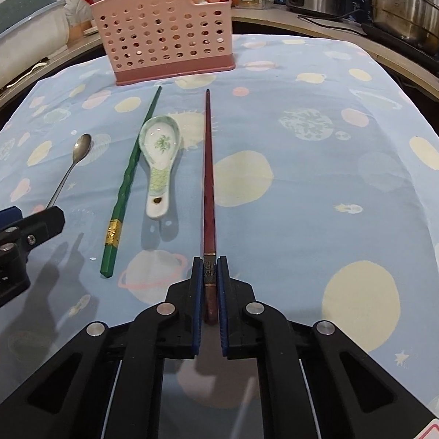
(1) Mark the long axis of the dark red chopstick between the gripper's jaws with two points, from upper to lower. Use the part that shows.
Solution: x=207, y=89 and x=211, y=324
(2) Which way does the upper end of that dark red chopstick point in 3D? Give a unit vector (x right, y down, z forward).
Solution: x=-0.04, y=-0.83, z=0.56
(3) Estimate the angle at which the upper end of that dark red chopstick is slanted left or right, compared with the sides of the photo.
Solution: 1 degree left
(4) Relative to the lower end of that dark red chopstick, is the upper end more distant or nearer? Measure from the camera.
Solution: more distant
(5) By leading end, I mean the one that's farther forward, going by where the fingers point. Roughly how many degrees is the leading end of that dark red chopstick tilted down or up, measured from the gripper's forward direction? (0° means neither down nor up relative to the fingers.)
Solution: 38 degrees up
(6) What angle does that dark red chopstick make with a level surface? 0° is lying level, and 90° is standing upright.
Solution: 3 degrees
